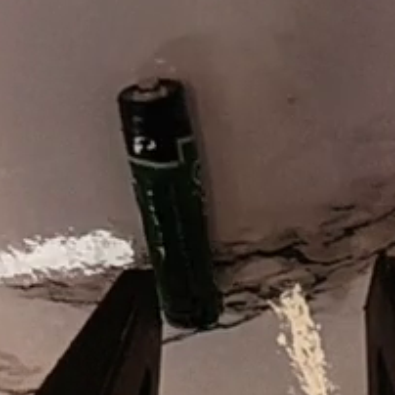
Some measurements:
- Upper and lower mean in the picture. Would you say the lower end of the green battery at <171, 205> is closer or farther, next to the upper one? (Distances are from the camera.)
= Farther.
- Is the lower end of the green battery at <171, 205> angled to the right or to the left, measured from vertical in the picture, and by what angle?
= 10° right.
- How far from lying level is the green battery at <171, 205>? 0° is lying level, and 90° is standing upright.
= 0°.
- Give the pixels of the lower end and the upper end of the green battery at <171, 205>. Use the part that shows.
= <193, 329> and <151, 80>
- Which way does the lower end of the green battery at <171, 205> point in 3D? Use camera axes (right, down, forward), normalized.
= [0.13, 0.88, 0.45]
